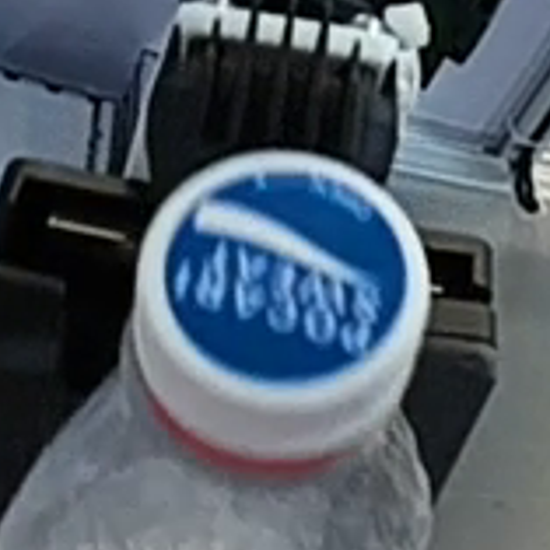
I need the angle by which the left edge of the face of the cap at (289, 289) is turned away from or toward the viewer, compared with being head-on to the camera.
Toward the viewer by 5°.
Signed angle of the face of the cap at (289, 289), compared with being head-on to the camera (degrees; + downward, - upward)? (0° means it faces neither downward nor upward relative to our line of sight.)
-15
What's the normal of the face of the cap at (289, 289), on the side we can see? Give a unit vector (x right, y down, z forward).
(0.07, -0.28, -0.96)
